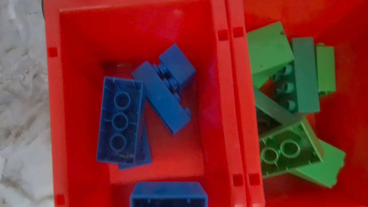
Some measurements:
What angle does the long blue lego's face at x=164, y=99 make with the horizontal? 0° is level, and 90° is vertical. 1 deg
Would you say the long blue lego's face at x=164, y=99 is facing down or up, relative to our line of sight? up
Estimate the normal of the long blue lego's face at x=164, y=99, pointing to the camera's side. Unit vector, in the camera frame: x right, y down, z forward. (0.07, -0.23, -0.97)
